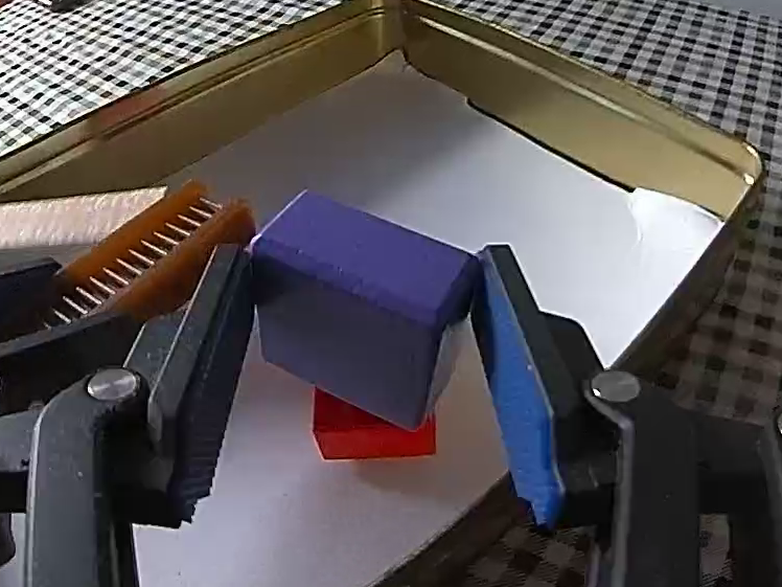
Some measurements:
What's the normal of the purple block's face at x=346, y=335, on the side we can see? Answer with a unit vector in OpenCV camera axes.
x=-0.43, y=0.67, z=-0.60
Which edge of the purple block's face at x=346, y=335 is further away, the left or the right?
Left
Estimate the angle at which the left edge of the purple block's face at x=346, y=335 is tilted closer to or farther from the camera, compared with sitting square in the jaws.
28° farther
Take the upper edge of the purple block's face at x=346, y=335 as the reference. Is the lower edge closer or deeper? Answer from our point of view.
Deeper
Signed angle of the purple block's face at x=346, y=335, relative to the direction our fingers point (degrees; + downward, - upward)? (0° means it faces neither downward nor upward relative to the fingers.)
16
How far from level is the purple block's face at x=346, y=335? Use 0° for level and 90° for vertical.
86°
